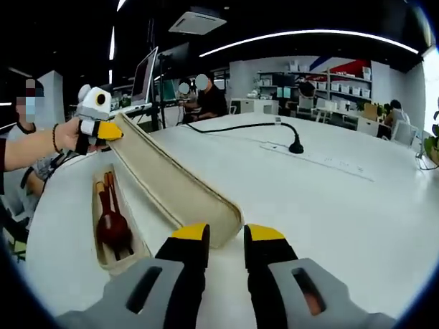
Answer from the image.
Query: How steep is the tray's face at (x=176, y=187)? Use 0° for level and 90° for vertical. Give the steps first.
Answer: Normal (right, down, forward): (-0.19, -0.29, -0.94)
Up: (-0.05, -0.89, -0.45)
Result: 47 degrees.
